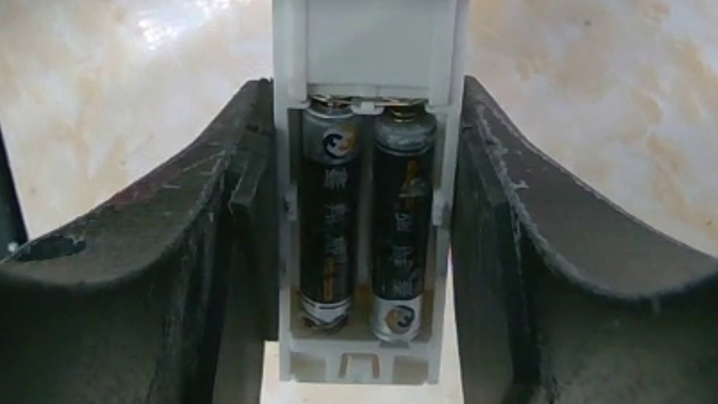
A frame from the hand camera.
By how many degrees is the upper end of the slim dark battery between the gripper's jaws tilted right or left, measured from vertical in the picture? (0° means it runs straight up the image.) 3 degrees right
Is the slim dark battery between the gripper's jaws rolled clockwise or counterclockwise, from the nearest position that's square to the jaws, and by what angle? 2 degrees clockwise
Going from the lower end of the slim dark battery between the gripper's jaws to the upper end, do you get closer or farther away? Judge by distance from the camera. Closer
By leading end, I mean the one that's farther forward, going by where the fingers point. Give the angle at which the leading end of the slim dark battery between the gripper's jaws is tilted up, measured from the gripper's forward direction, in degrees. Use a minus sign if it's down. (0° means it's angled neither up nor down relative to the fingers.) 59
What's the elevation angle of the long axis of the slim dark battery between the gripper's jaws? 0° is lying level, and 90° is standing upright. 30 degrees
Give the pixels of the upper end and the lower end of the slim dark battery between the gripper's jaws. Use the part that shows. (x=407, y=103) and (x=394, y=341)
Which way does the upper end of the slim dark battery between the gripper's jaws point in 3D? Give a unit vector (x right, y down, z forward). x=0.02, y=-0.83, z=-0.56
